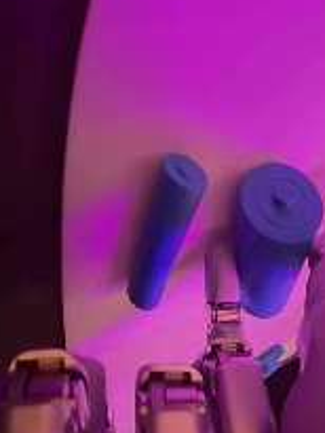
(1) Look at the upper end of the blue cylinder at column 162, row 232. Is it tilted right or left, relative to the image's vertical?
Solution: right
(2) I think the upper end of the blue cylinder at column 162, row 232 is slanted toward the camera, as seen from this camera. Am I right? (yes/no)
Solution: yes
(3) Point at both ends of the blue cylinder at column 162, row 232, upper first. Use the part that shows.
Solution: column 190, row 159 and column 138, row 307
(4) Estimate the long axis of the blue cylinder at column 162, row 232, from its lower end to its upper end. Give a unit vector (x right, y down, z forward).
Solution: (0.32, -0.74, -0.59)
